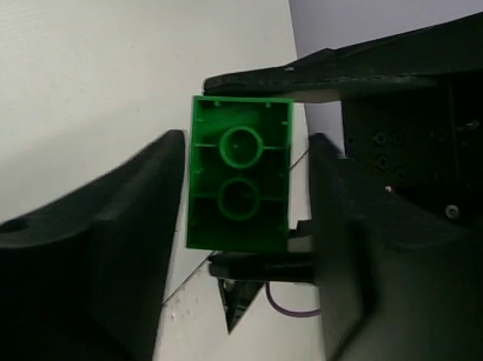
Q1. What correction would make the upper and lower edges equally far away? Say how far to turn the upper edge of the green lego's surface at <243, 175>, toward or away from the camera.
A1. turn it toward the camera by 1 deg

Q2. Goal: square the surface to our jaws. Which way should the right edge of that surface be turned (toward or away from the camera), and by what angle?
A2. turn it away from the camera by 1 deg

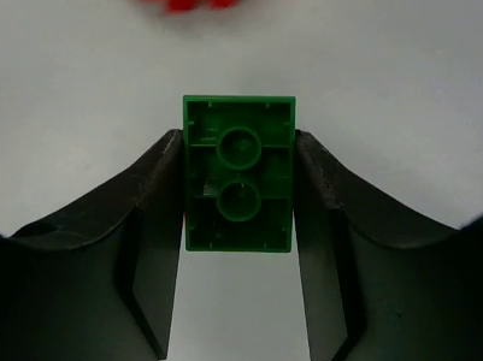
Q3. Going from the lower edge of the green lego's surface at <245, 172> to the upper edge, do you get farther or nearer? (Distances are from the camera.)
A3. nearer

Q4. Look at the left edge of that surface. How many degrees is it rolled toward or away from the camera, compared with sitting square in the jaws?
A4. toward the camera by 5 deg

